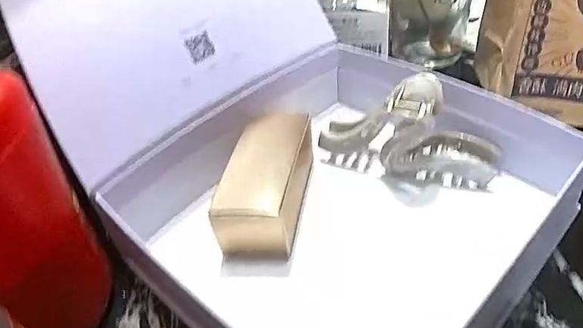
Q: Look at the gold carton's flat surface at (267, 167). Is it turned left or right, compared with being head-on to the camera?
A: left
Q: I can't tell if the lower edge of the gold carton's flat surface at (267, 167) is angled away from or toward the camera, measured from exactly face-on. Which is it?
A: toward
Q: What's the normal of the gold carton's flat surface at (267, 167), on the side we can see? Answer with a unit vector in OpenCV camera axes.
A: [-0.11, -0.78, -0.61]
